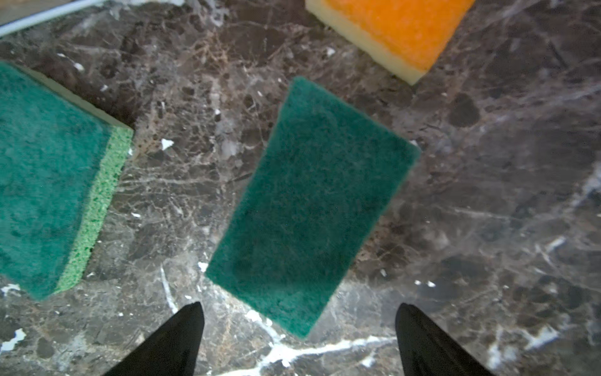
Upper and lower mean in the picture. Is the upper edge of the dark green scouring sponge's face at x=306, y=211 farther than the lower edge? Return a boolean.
False
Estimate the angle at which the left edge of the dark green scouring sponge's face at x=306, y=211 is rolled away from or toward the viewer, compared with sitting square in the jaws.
6° away
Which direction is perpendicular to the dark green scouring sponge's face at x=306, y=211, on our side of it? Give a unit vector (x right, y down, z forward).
x=-0.08, y=0.13, z=-0.99
